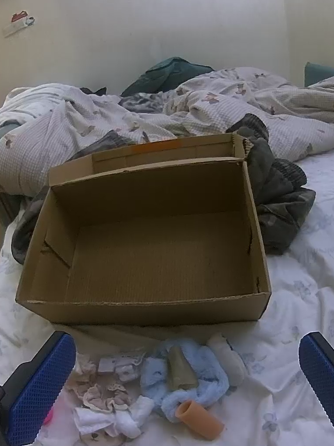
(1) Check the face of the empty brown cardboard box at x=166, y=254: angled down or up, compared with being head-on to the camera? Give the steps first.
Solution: Normal (right, down, forward): x=-0.19, y=-0.60, z=-0.78
Result: Up.
